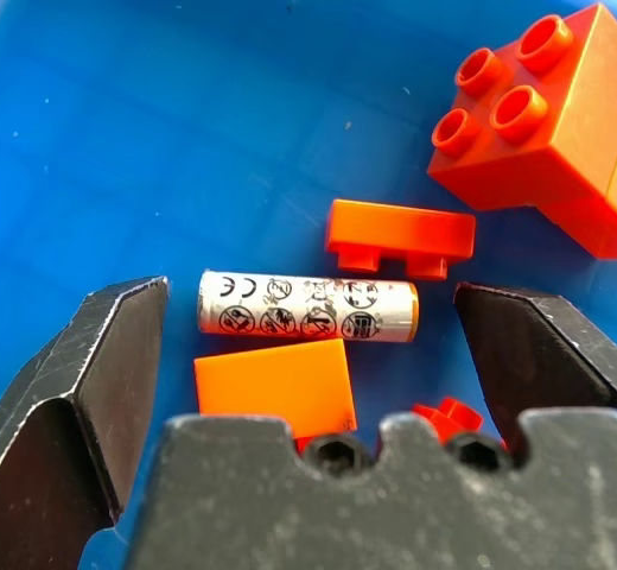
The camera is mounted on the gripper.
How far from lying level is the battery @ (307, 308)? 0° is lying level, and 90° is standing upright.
0 deg
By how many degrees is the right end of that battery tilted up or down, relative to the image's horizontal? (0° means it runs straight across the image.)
Down by 3 deg
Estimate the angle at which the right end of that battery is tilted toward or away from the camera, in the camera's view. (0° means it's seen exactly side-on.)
Away by 6 deg
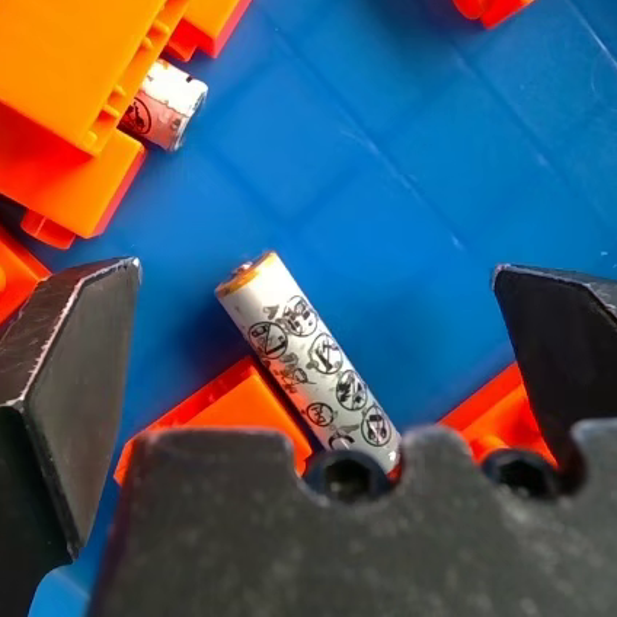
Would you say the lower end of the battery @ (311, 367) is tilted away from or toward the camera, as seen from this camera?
Away
